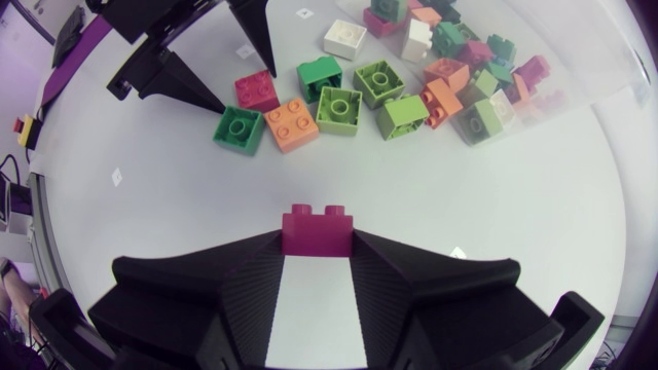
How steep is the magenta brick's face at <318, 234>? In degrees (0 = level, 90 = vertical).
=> 9°
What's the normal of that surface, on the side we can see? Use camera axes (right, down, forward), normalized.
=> (0.03, -0.02, -1.00)
